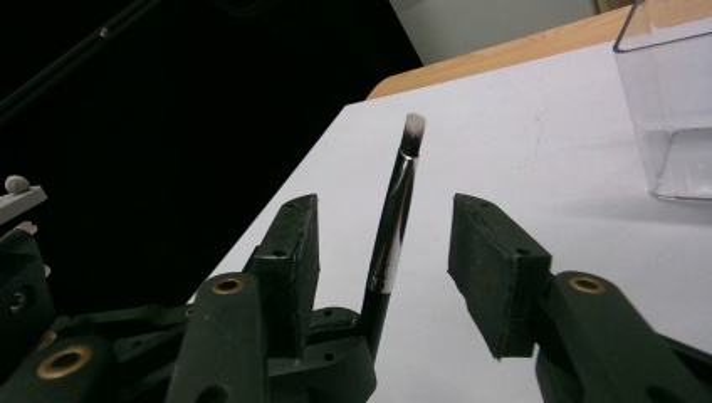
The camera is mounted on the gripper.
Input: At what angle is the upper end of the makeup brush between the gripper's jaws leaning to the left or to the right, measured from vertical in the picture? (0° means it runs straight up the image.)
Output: To the right by 12°.
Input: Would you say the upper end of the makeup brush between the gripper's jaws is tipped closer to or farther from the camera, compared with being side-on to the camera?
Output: Closer to the camera.
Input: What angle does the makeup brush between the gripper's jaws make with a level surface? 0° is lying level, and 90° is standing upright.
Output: 45°.
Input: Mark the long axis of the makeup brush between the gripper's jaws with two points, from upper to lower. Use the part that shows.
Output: [417, 114] and [364, 357]
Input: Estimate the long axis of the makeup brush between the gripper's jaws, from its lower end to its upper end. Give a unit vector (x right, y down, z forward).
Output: (0.14, -0.89, -0.43)
